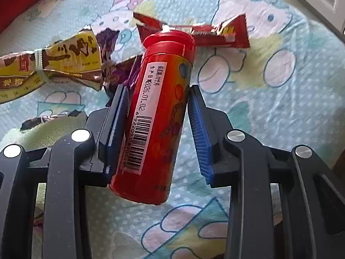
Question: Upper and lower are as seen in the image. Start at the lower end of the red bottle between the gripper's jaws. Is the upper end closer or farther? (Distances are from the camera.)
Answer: Farther

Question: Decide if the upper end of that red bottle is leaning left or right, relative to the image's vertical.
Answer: Right

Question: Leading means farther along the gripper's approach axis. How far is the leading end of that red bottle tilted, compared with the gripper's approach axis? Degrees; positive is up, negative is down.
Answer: 44

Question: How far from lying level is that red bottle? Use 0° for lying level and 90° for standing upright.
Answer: 6 degrees

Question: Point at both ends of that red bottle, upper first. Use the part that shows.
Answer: (174,29) and (136,202)

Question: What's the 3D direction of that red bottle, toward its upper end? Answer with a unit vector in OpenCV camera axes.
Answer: x=0.18, y=-0.97, z=0.15

